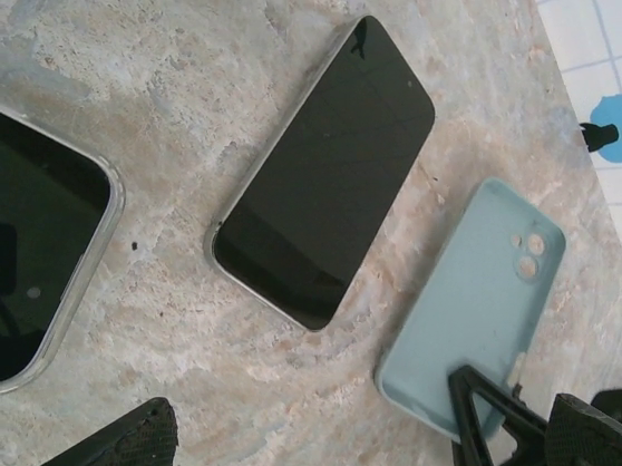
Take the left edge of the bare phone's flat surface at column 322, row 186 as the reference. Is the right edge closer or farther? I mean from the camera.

Farther.

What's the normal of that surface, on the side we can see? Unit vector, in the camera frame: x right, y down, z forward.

[0.60, 0.00, -0.80]

